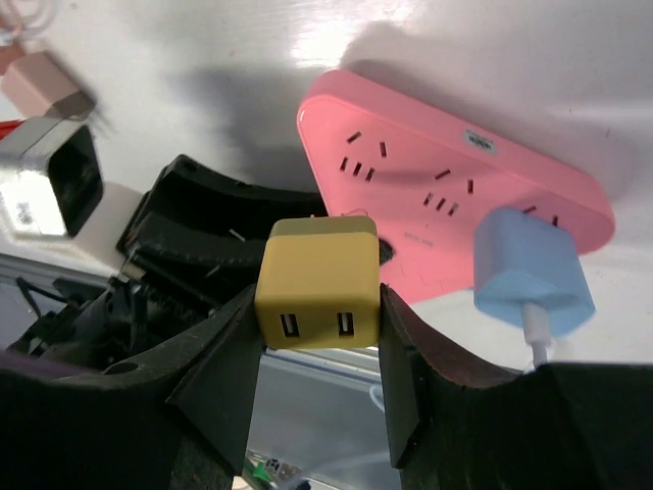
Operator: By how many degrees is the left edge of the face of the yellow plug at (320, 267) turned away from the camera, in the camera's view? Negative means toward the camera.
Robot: 8
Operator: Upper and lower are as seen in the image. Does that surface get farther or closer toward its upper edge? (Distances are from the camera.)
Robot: Farther.
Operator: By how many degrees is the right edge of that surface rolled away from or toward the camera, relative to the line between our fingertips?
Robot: 5 degrees toward.
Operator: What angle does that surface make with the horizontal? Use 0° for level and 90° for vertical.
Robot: 88 degrees.
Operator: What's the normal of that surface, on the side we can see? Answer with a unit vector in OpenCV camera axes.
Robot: [-0.10, -0.69, -0.72]
